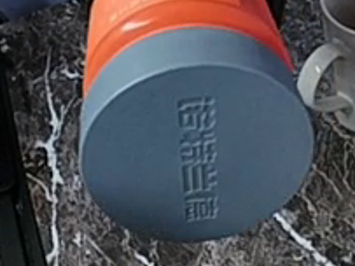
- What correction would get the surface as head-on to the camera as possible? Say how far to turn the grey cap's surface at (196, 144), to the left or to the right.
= Turn it to the left by 8 degrees.
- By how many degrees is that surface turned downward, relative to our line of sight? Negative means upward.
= 37
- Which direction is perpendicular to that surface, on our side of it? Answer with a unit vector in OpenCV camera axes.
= (0.08, 0.58, -0.81)
